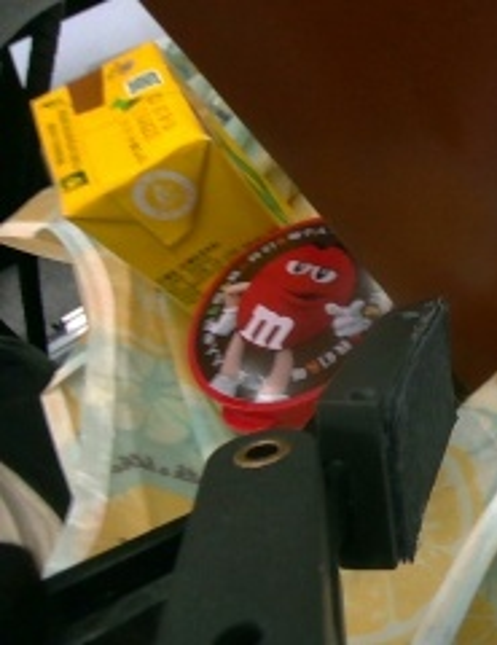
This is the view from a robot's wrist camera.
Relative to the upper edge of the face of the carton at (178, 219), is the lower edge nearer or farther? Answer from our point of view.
farther
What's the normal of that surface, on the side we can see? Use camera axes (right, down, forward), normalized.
x=0.19, y=0.58, z=-0.79
